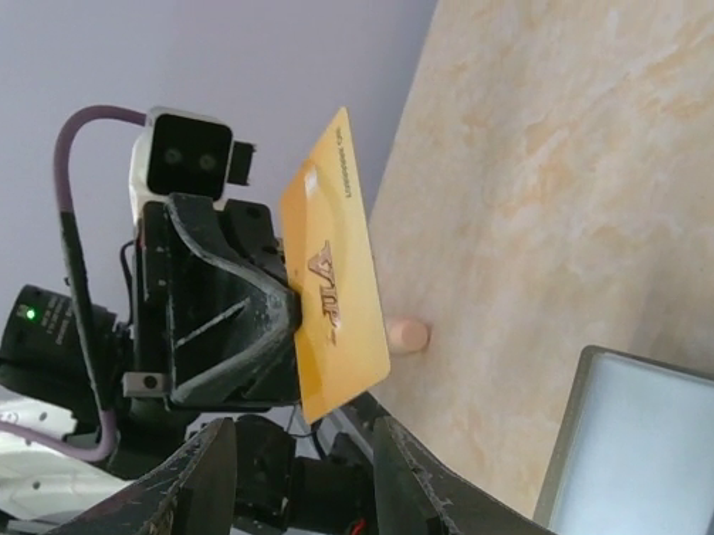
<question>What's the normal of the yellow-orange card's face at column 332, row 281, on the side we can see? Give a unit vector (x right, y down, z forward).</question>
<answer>(-0.87, -0.10, -0.49)</answer>
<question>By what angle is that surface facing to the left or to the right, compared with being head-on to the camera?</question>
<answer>63 degrees left</answer>
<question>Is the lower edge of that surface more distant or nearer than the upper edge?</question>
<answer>nearer</answer>
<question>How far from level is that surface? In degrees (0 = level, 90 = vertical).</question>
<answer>16 degrees</answer>
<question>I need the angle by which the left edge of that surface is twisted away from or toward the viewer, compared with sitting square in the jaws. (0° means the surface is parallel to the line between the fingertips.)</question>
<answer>64 degrees away</answer>
